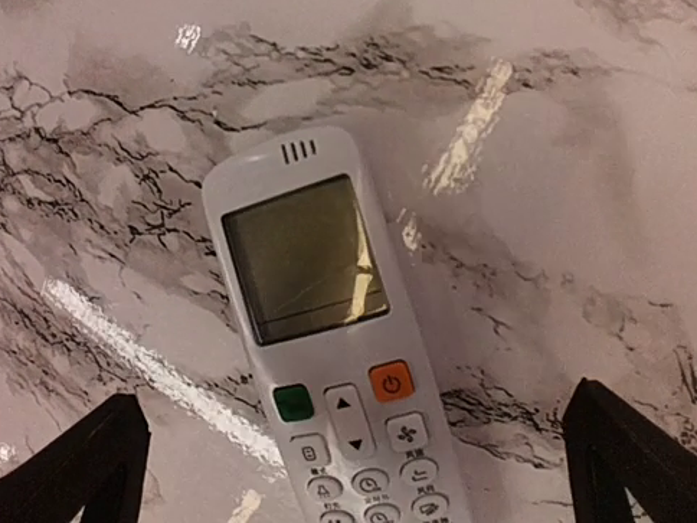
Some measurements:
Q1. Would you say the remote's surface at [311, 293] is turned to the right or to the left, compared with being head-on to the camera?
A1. left

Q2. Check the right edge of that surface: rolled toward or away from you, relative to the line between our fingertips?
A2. toward

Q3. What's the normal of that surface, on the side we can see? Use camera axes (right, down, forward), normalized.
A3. x=-0.18, y=0.06, z=-0.98

